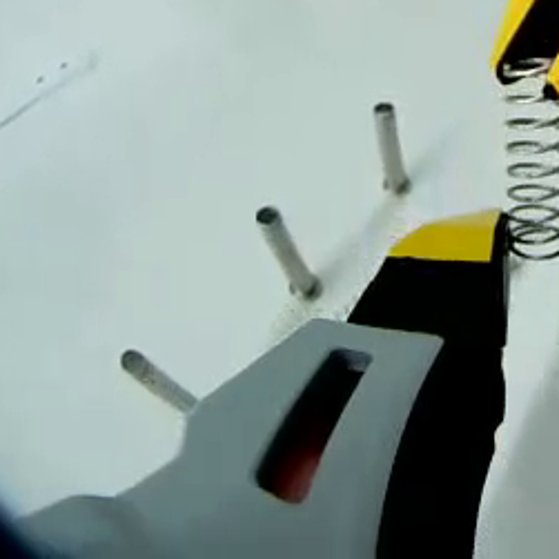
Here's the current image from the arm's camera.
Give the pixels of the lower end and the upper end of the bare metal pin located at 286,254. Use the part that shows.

313,298 and 262,208

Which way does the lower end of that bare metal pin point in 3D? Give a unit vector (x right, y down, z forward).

(0.31, 0.52, 0.80)

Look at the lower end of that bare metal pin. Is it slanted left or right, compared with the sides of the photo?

Right.

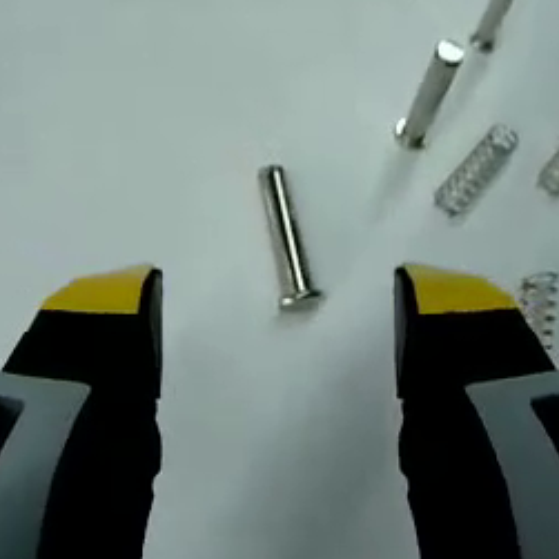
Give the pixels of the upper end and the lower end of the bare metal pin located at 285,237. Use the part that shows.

268,165 and 301,308

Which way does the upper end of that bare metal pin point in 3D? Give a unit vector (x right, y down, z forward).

(-0.19, -0.91, 0.37)

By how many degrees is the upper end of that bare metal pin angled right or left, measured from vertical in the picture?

13° left.

